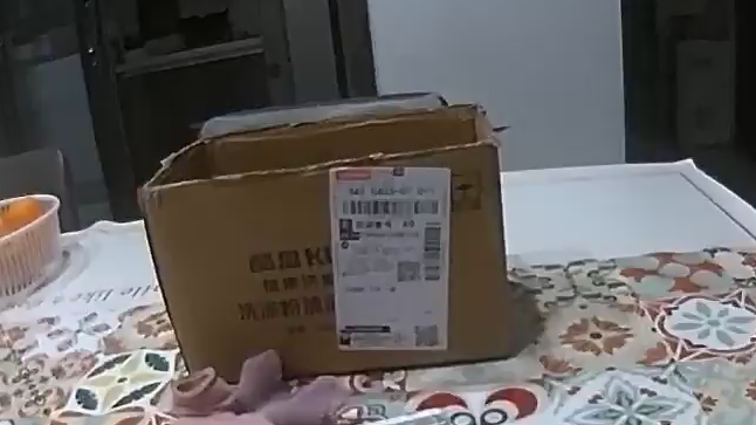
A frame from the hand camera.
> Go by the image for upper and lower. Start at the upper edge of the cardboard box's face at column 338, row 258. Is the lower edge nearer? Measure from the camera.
no
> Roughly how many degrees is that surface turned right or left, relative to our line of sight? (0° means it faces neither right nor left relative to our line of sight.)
left by 7°
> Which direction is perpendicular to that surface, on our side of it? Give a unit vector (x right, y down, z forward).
x=-0.06, y=0.33, z=-0.94
